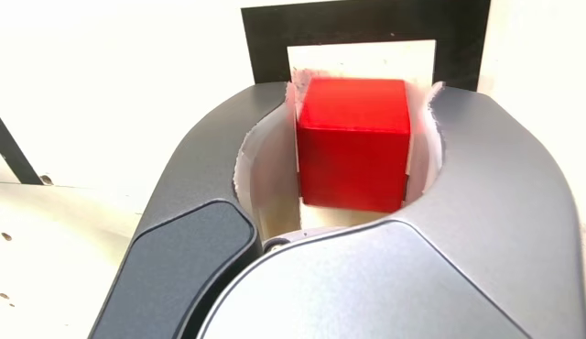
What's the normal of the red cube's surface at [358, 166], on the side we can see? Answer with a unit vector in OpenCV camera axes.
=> [-0.22, 0.59, -0.78]
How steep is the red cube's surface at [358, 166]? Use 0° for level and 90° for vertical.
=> 3 deg
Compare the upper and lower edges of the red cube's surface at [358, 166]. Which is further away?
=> the lower edge
